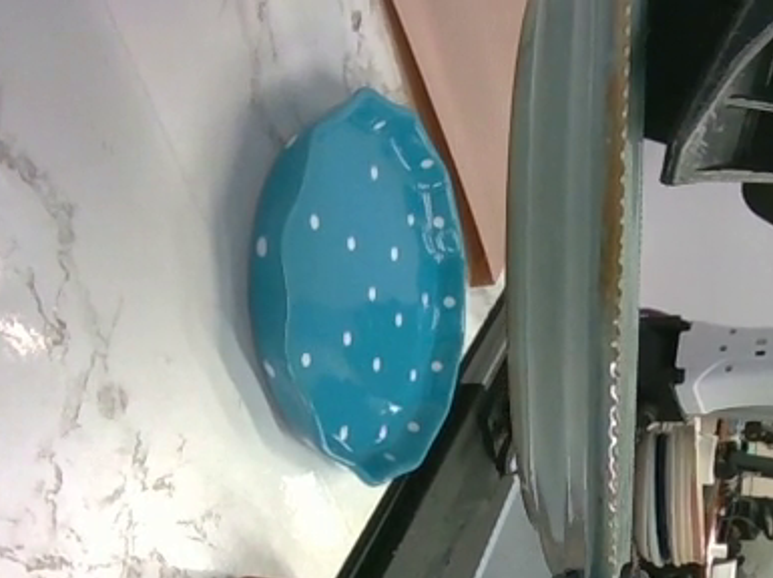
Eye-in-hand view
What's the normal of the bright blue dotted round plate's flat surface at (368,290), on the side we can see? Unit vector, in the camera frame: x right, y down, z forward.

[0.87, 0.02, -0.49]

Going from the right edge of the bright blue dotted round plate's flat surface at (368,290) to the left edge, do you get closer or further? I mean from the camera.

Closer.

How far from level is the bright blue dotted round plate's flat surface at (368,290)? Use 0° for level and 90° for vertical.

2 degrees.

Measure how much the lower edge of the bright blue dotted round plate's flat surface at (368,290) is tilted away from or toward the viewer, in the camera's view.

Away from the viewer by 2 degrees.

